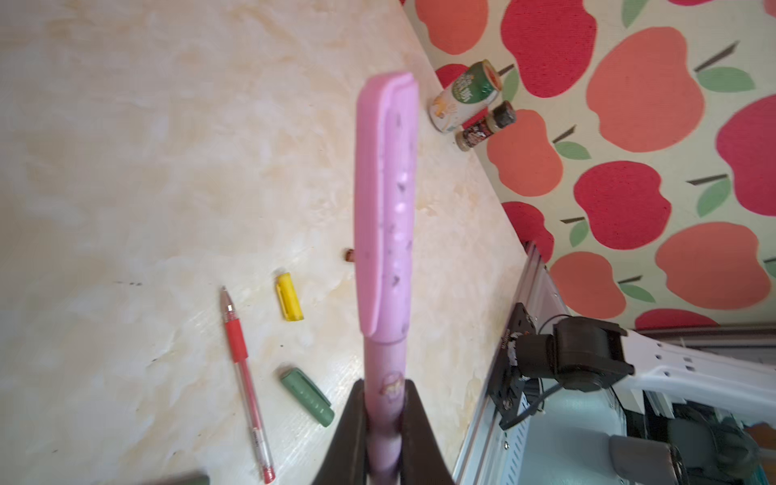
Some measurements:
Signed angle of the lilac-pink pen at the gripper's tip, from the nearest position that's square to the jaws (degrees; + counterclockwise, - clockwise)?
0

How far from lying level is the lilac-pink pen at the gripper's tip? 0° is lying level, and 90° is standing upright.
29°

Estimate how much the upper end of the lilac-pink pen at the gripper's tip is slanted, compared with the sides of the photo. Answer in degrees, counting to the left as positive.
0

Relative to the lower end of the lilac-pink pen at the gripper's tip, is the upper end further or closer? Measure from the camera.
Closer

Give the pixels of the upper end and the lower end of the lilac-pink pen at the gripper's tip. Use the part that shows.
[383, 72] and [384, 481]

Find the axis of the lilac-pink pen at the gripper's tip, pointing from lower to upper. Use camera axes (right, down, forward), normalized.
[0.00, -0.95, -0.33]

